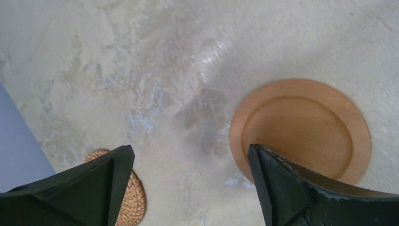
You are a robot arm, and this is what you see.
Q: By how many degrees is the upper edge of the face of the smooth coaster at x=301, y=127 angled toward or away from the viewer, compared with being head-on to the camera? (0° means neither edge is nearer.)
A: Toward by 15 degrees
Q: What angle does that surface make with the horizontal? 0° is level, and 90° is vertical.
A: 2 degrees
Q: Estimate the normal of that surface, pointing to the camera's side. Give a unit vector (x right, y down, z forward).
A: x=-0.47, y=0.19, z=-0.86
